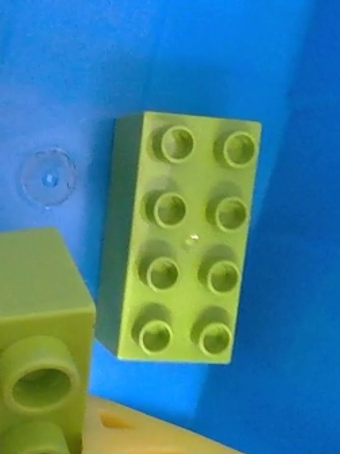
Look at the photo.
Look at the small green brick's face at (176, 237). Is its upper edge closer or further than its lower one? closer
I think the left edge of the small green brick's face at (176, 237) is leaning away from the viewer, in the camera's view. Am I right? no
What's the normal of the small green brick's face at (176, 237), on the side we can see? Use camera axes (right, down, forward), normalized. (0.39, 0.12, -0.91)
